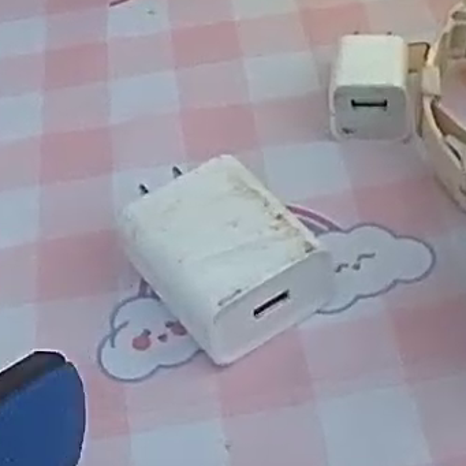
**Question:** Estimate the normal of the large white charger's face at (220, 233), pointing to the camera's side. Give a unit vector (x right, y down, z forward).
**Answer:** [-0.13, -0.65, -0.75]

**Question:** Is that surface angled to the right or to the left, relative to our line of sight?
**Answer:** To the left.

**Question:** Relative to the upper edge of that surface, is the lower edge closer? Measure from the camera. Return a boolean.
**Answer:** True

